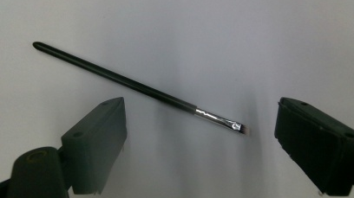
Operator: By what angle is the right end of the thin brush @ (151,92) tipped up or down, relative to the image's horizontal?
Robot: 23° down
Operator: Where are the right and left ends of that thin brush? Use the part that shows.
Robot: (249,133) and (33,43)
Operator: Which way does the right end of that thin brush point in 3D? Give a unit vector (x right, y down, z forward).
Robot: [0.92, 0.39, -0.03]
